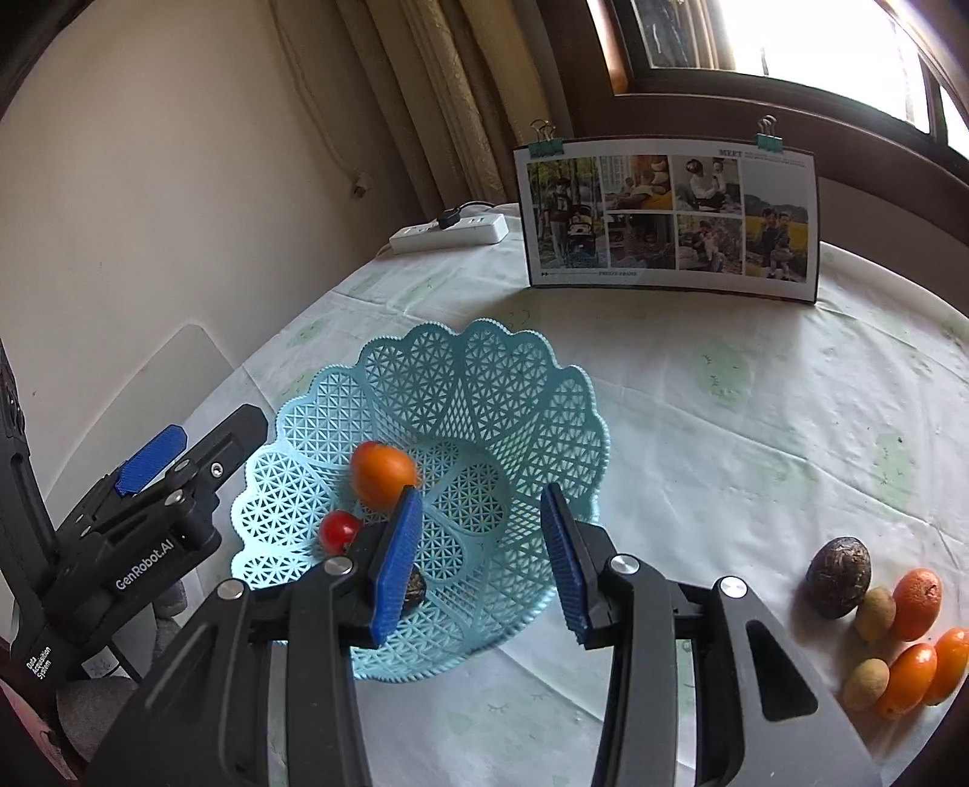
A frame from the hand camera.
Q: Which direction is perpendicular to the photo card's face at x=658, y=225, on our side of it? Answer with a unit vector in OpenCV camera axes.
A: x=-0.42, y=0.47, z=-0.78
